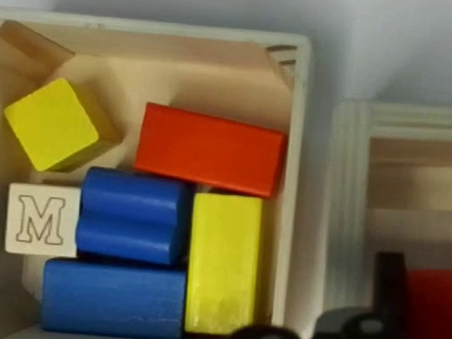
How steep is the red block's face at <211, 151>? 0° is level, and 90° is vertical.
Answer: 4°
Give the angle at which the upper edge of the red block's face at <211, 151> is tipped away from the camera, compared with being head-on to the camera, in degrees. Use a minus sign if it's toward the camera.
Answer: 6
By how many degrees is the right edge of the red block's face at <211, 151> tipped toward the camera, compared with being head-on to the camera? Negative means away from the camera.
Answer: 7
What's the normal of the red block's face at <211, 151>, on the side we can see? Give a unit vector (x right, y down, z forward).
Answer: [-0.10, -0.09, -0.99]
